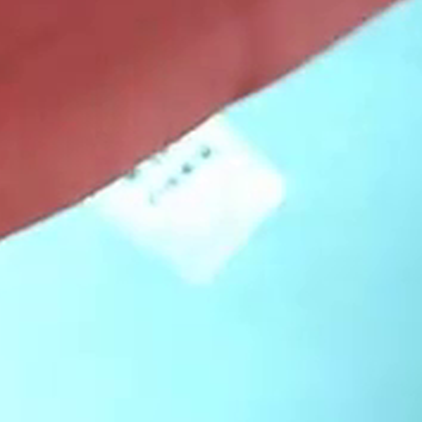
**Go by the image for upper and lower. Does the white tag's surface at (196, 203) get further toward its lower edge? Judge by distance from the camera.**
Yes

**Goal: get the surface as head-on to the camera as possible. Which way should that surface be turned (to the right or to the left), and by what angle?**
Turn it 24° to the left

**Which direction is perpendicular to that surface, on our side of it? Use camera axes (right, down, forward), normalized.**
(0.37, 0.47, -0.80)

